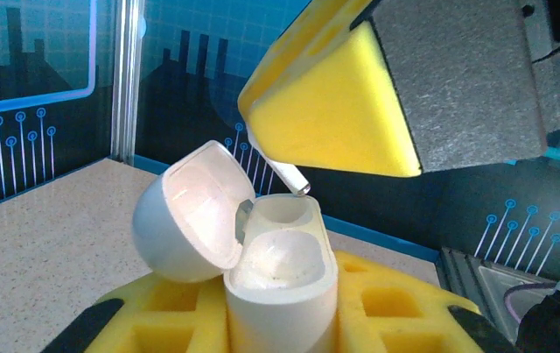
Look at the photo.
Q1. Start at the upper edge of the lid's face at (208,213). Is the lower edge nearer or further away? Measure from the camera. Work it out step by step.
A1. Normal (right, down, forward): x=0.76, y=-0.62, z=-0.22
Result: nearer

